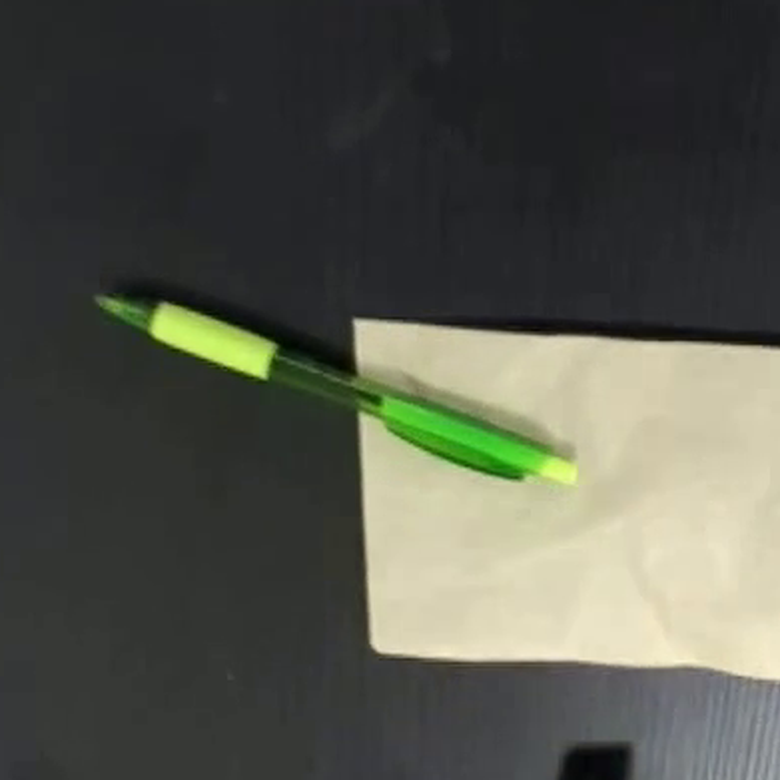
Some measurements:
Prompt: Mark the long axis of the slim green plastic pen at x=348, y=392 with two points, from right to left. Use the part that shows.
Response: x=575, y=481 and x=98, y=294

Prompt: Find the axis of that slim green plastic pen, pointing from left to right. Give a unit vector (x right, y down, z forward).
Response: x=0.93, y=0.36, z=-0.08

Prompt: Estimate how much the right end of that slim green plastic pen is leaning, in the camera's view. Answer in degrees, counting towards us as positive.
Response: 6

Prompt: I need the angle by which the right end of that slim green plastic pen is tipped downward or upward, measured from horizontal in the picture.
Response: 21 deg down

